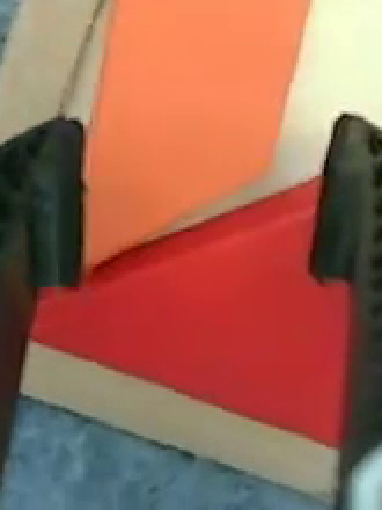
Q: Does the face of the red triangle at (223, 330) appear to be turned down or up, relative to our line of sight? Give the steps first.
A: Normal (right, down, forward): x=-0.04, y=0.55, z=-0.84
Result: down
